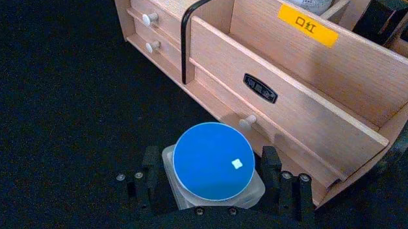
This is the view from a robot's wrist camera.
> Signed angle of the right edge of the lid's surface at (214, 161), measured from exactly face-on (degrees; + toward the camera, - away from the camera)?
-5
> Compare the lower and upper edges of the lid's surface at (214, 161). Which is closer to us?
The lower edge
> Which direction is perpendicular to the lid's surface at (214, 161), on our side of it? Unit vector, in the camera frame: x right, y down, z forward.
(0.04, -0.56, -0.83)
